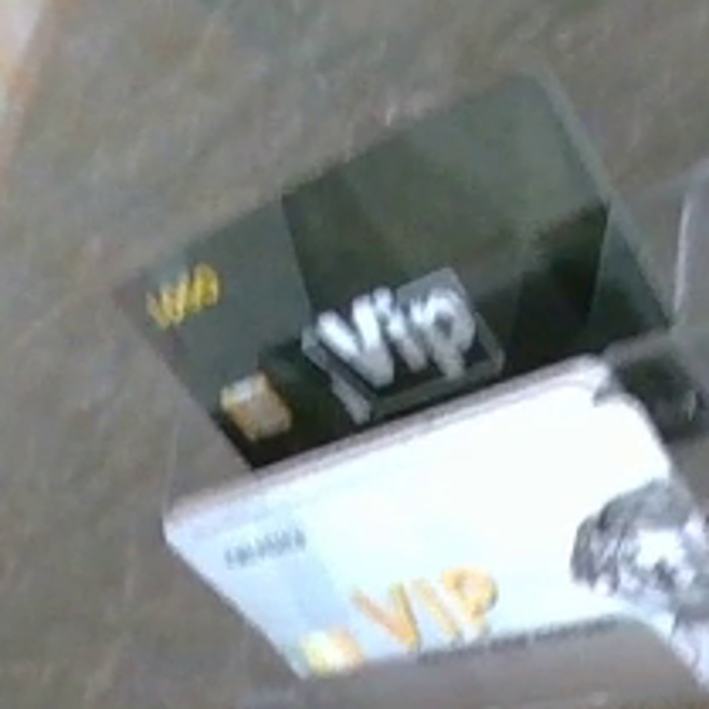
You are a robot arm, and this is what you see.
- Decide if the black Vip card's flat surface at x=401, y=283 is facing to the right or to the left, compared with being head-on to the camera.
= left
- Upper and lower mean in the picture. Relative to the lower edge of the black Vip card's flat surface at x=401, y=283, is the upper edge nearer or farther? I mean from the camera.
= nearer
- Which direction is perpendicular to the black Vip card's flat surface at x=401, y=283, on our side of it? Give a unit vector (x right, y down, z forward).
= x=-0.45, y=0.53, z=-0.72
